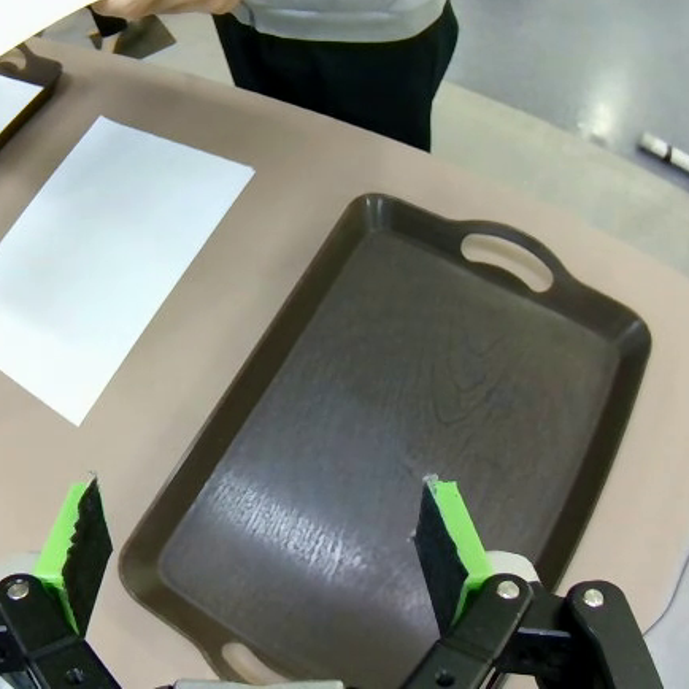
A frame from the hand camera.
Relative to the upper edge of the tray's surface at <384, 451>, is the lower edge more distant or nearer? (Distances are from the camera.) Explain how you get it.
Normal (right, down, forward): [-0.02, -0.37, -0.93]
Result: Nearer
